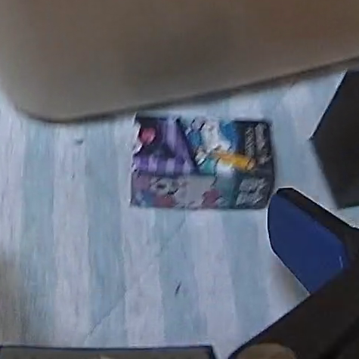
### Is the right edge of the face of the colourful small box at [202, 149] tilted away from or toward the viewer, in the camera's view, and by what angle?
Away by 6 deg.

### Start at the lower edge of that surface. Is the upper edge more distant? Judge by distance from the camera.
Yes.

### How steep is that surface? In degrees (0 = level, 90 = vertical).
3 deg.

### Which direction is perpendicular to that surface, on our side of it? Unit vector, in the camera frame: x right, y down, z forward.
[0.06, -0.47, -0.88]

